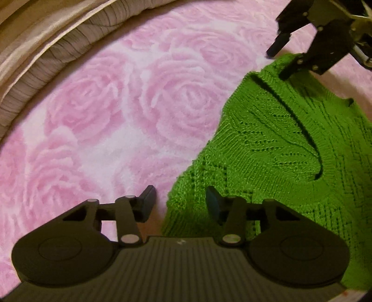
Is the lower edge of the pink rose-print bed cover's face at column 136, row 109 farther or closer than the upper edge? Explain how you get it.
Normal (right, down, forward): [0.10, -0.28, -0.95]
Result: Closer.
